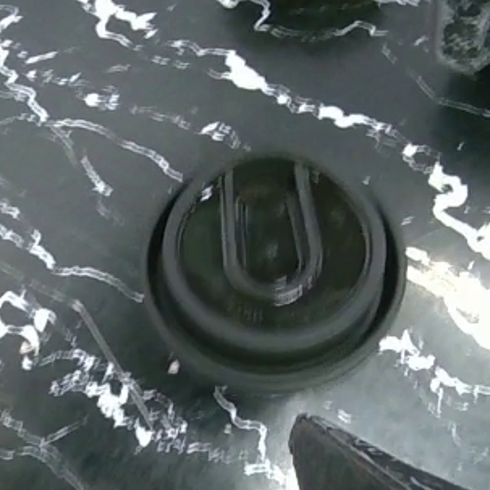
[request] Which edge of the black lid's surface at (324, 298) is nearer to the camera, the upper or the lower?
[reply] the lower edge
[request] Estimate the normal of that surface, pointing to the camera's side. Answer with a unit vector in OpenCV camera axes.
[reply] x=0.01, y=-0.46, z=-0.89
